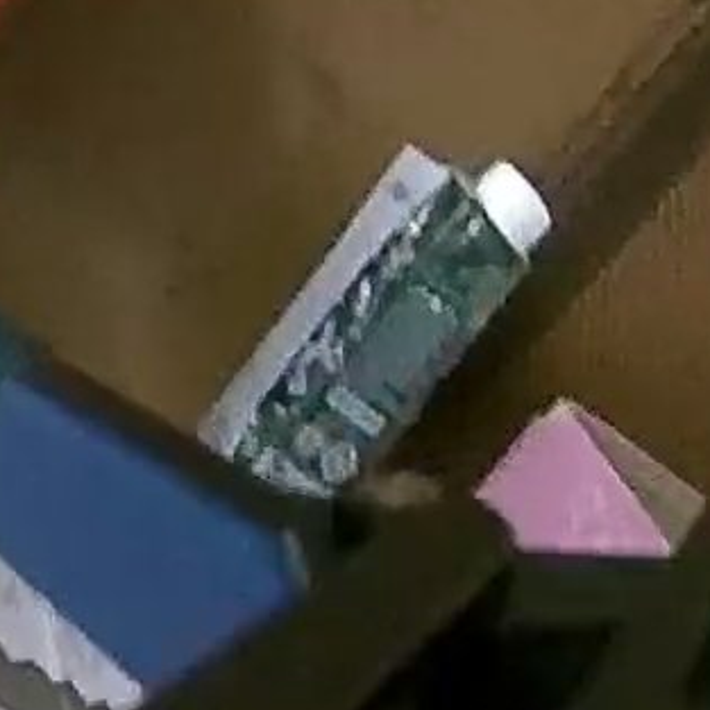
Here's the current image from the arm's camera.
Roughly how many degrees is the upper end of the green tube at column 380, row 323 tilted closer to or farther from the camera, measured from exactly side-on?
closer to the camera by 2 degrees
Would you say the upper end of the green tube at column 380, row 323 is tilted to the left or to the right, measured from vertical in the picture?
to the right
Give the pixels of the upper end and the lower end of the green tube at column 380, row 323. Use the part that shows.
column 508, row 159 and column 245, row 482
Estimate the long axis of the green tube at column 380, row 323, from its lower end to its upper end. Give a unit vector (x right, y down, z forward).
[0.65, -0.76, -0.05]
